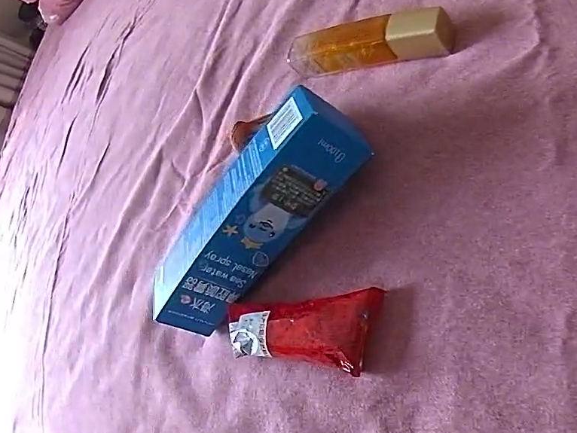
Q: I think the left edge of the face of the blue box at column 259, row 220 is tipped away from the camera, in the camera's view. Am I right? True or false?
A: false
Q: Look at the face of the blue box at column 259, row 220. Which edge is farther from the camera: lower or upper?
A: the lower edge
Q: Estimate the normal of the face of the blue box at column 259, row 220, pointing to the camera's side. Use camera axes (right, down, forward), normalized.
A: x=0.16, y=0.58, z=-0.80
